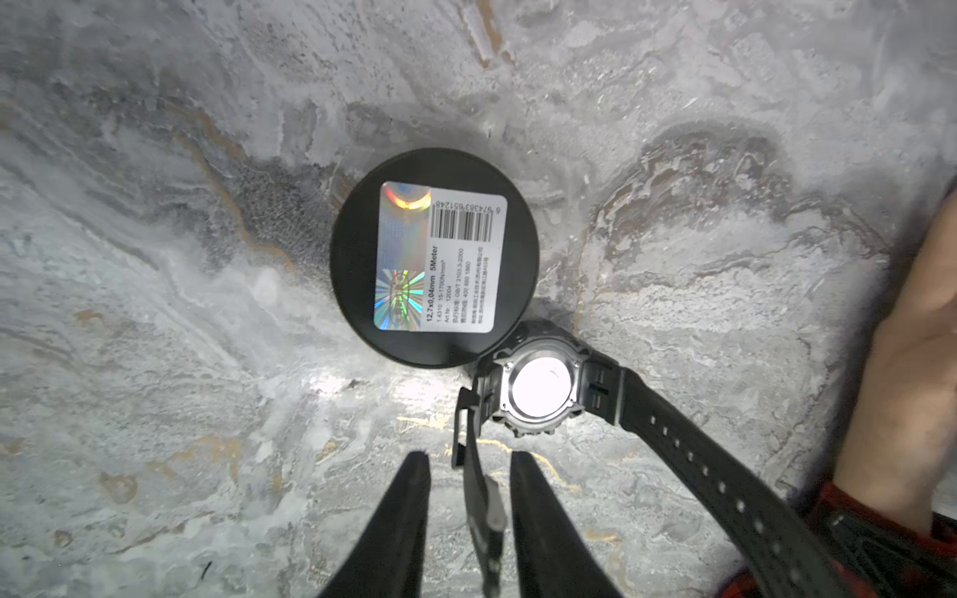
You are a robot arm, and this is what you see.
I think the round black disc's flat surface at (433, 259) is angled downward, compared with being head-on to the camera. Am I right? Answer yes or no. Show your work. Normal (right, down, forward): (0.21, 0.26, -0.94)
Result: Yes
